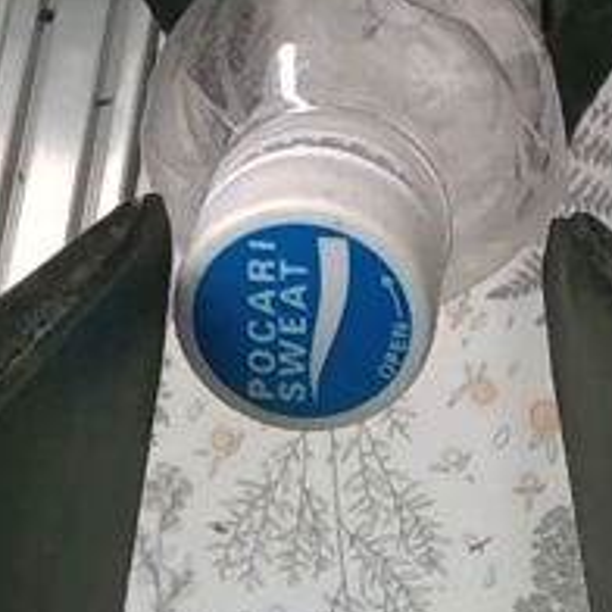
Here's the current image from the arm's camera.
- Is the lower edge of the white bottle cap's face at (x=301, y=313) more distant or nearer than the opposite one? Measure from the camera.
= More distant.
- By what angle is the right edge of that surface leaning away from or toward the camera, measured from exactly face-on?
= 6° toward the camera.
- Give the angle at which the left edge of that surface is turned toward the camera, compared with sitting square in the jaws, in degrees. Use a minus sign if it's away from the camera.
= -3
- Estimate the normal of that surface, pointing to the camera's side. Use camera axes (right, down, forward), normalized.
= (-0.09, 0.48, -0.87)
